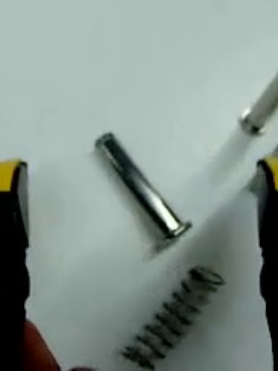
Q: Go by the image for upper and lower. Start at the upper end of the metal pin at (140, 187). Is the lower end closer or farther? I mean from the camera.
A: Closer
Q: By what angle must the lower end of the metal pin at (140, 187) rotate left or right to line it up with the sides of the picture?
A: Turn it left by 38°
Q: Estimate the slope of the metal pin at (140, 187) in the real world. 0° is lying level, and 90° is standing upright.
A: 1°
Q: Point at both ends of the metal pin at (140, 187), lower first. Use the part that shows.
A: (180, 236) and (102, 135)
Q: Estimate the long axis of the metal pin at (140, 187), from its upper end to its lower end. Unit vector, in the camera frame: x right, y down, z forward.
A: x=0.58, y=0.80, z=-0.18
